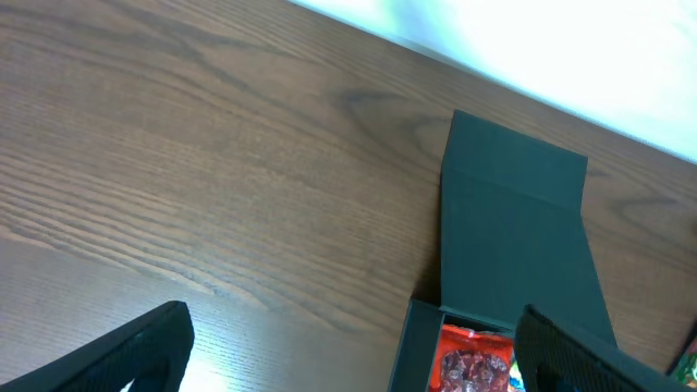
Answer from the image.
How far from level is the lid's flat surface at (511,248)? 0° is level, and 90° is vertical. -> 26 degrees
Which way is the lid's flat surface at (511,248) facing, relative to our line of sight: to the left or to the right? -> Right
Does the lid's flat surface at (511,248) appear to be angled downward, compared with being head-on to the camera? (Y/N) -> N
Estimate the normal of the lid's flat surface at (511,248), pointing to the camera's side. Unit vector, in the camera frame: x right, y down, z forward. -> x=0.28, y=-0.55, z=-0.79
